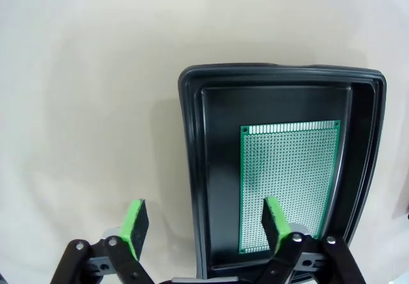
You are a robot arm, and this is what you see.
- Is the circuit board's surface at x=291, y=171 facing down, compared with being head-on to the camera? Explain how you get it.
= Normal (right, down, forward): [0.06, 0.34, -0.94]
Result: yes
